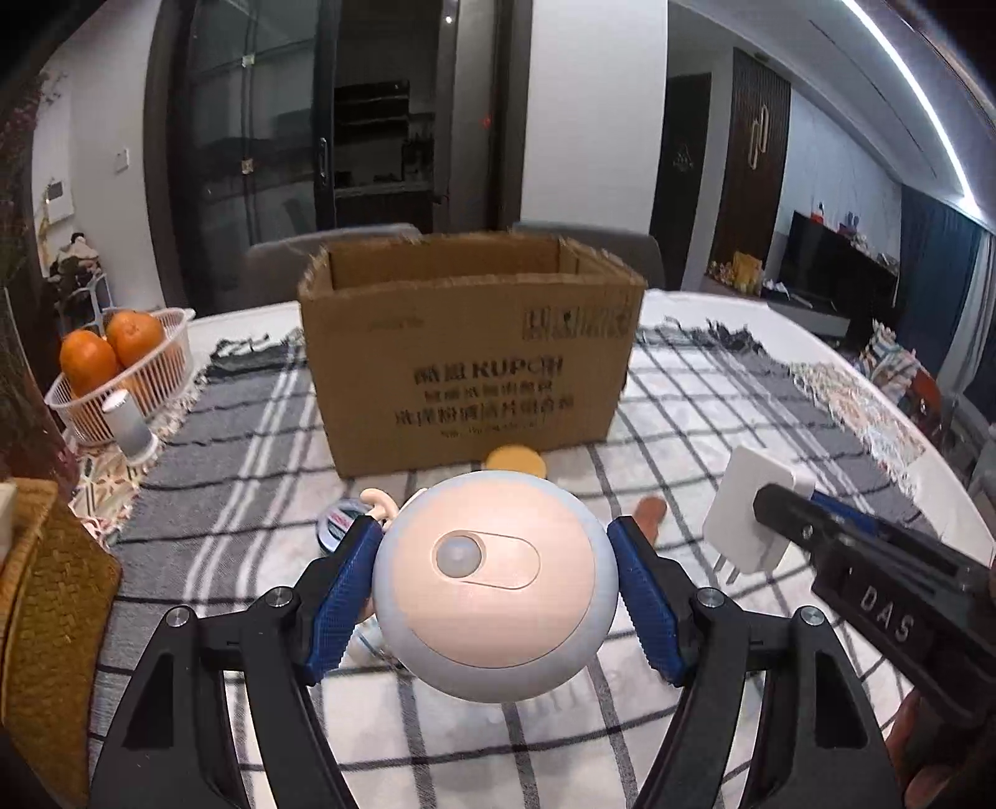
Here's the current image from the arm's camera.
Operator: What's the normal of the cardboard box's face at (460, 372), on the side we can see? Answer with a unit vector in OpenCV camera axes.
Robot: x=0.25, y=0.59, z=-0.77
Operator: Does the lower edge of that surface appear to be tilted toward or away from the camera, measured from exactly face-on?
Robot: Away from the camera.
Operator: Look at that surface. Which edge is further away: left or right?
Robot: The right edge.
